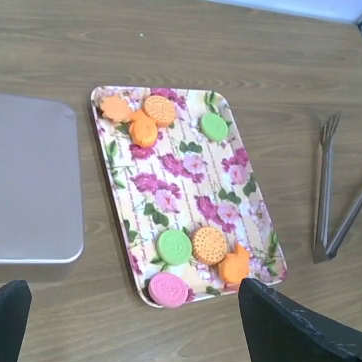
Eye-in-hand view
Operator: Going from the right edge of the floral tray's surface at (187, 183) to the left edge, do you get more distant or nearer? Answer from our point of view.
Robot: Nearer
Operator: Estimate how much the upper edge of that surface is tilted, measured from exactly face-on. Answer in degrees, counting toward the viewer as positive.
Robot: -31
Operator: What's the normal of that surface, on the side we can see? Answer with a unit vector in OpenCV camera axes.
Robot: [0.43, -0.46, -0.77]
